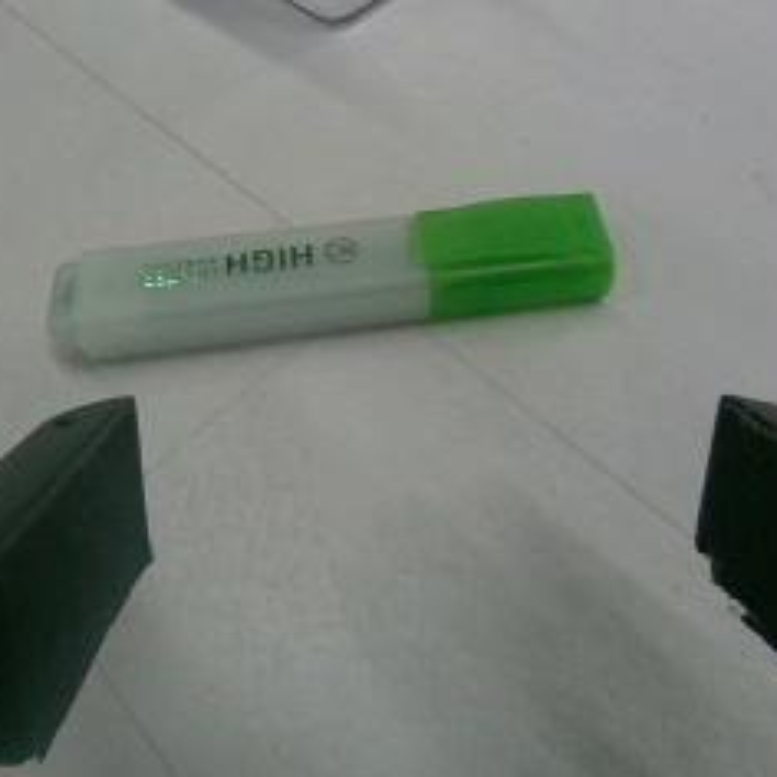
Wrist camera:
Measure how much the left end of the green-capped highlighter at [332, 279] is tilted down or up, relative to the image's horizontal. Down by 7°.
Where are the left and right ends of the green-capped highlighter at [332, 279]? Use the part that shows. [47, 313] and [613, 246]
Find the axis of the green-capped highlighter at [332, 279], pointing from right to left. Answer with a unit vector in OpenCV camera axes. [-0.99, 0.12, -0.05]
